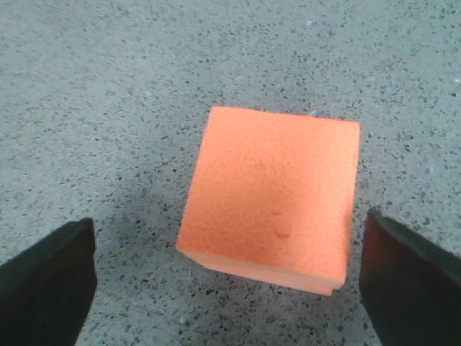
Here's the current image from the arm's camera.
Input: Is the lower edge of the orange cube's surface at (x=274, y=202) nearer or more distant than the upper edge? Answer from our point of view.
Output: nearer
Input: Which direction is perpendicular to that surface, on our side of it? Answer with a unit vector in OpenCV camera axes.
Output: x=-0.16, y=-0.34, z=-0.93
